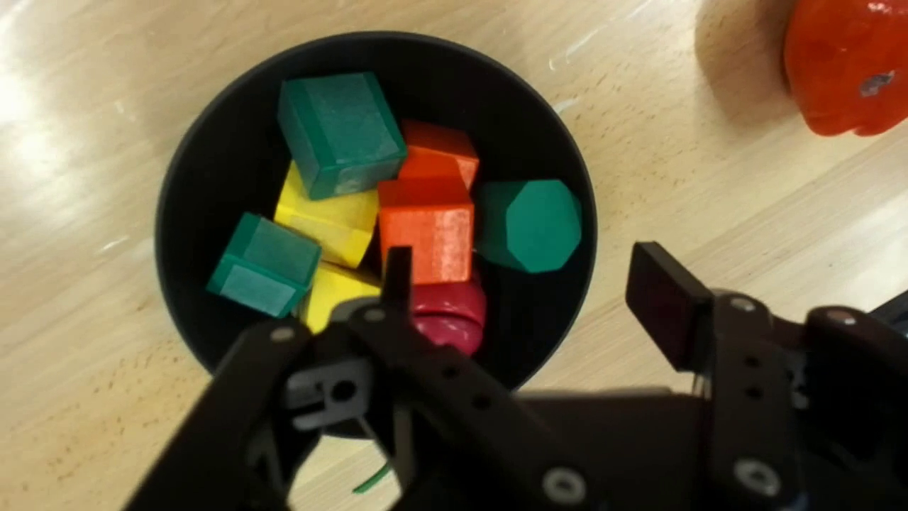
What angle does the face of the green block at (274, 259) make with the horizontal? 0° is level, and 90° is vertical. 53 degrees
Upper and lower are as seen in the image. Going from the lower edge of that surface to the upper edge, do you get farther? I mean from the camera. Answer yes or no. yes
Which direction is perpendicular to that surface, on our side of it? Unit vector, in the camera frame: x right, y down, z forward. x=0.52, y=-0.45, z=-0.73
